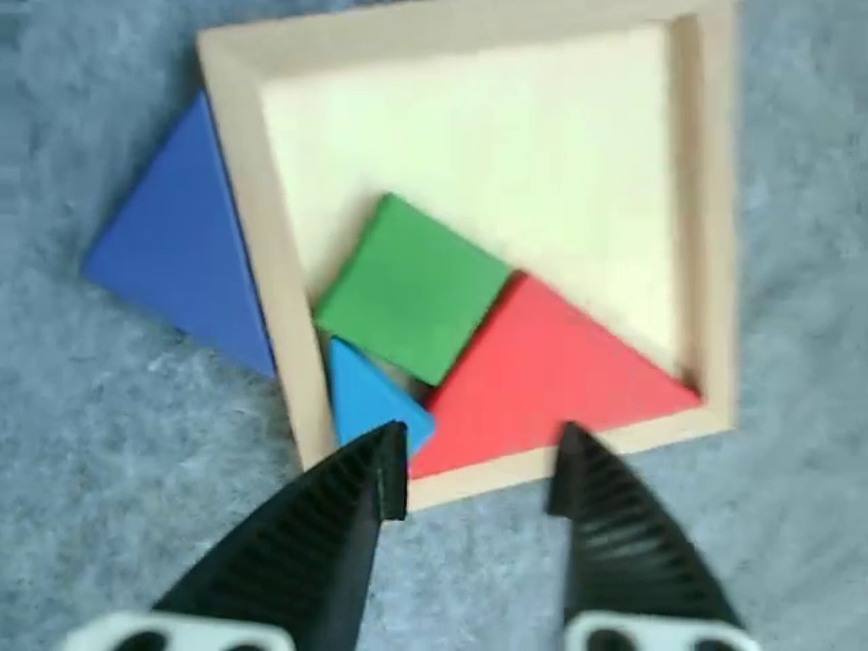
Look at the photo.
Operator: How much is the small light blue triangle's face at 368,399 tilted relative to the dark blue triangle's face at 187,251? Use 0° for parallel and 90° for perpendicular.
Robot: 5°
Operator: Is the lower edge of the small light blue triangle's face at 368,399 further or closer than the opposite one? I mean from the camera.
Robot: further
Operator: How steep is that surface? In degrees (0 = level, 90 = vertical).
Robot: 3°
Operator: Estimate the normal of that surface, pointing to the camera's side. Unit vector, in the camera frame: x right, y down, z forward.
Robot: x=0.15, y=0.29, z=-0.95
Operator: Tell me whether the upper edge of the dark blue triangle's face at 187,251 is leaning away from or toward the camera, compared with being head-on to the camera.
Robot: toward
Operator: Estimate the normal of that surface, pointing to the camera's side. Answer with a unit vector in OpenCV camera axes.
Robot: x=0.23, y=0.25, z=-0.94
